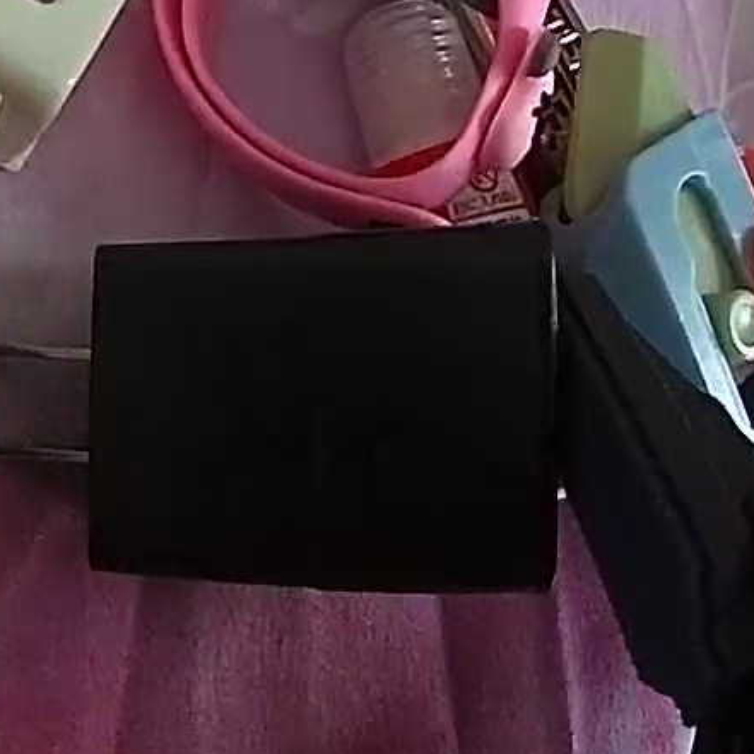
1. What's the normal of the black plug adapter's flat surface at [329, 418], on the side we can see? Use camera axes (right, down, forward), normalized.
[-0.08, -0.02, -1.00]
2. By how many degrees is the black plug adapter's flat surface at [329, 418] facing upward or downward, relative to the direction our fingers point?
36 deg upward
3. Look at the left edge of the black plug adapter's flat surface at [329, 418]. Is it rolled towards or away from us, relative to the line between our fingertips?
Away from us
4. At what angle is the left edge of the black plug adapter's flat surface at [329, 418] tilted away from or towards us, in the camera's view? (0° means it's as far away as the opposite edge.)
7 deg away from us
